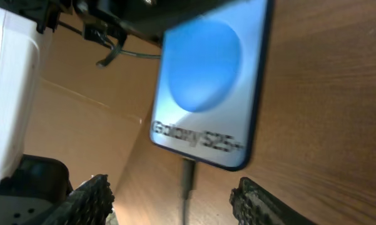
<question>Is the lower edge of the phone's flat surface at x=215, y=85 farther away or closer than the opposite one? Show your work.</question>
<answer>Normal (right, down, forward): (-0.62, -0.10, -0.78)
Result: Closer.</answer>
